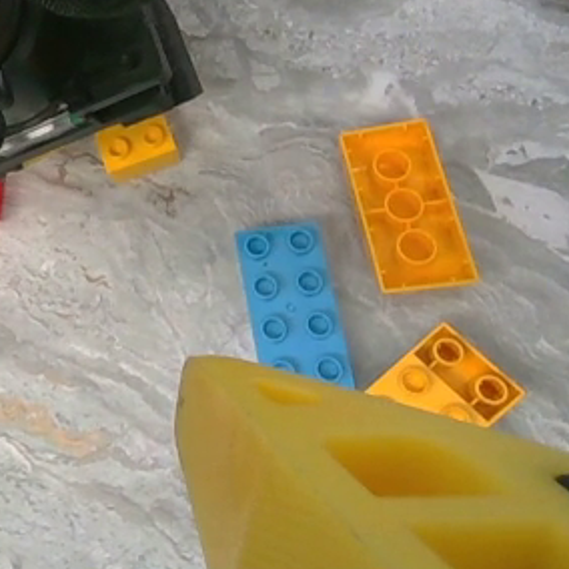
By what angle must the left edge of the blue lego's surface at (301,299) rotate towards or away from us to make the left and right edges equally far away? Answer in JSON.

{"turn": "towards", "degrees": 3}

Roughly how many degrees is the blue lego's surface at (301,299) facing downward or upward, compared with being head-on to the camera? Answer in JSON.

{"direction": "up", "degrees": 6}

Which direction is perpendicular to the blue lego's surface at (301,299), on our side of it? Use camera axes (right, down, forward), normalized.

[-0.06, -0.13, -0.99]

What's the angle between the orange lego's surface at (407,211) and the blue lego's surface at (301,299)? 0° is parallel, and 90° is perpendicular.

3 deg

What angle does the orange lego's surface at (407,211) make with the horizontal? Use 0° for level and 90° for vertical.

4 deg

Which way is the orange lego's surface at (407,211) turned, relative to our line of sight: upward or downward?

up

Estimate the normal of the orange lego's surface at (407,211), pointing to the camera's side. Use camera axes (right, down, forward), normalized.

[-0.07, -0.17, -0.98]

